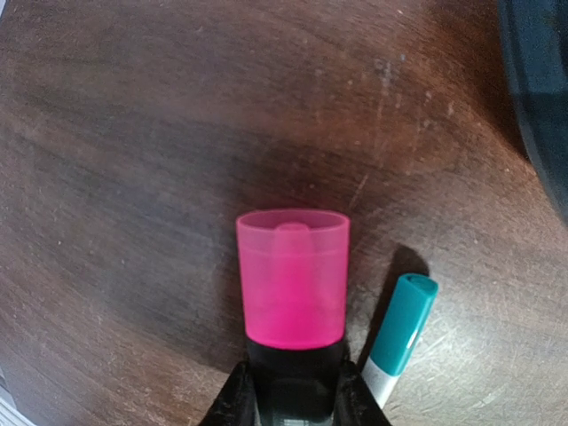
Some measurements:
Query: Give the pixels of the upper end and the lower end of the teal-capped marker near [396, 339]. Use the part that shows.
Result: [421, 274] and [367, 402]
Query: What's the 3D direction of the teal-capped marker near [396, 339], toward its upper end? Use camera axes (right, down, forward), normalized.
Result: x=0.18, y=-0.96, z=-0.23
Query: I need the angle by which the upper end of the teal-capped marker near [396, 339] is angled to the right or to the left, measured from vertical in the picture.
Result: 23° right
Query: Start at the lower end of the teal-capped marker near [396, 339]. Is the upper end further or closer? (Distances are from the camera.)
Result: closer
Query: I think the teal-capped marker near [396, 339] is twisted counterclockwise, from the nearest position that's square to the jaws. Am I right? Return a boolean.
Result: false
